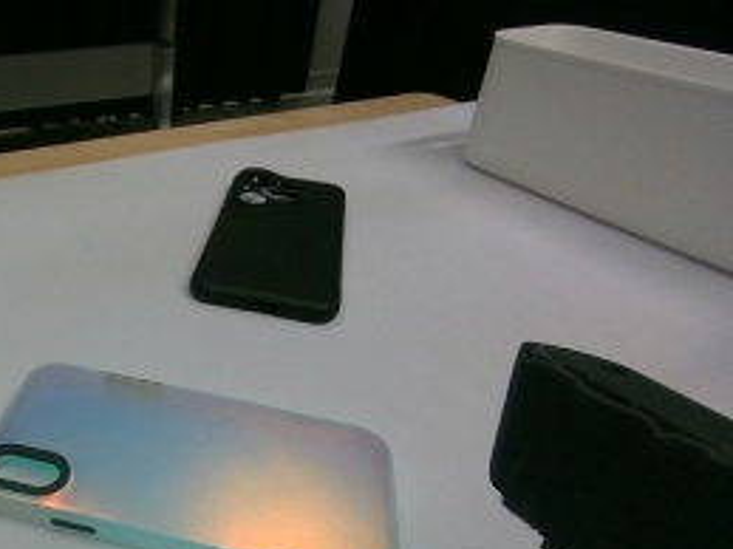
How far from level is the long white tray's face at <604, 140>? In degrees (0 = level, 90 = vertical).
87°
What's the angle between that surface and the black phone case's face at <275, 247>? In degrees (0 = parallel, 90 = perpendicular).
86°
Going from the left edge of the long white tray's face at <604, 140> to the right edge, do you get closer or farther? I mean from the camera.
Closer
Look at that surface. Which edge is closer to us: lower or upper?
Upper
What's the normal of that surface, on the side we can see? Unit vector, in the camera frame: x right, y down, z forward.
x=-0.70, y=0.25, z=-0.67
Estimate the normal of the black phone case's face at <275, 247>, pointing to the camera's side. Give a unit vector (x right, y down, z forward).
x=0.24, y=-0.84, z=-0.48
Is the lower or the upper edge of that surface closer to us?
Lower
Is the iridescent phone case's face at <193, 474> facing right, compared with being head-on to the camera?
Yes
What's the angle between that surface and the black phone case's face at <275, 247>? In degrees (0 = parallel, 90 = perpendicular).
1°
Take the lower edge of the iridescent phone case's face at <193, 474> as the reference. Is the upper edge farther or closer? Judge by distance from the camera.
Farther
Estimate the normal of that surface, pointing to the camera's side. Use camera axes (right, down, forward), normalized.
x=0.25, y=-0.85, z=-0.46
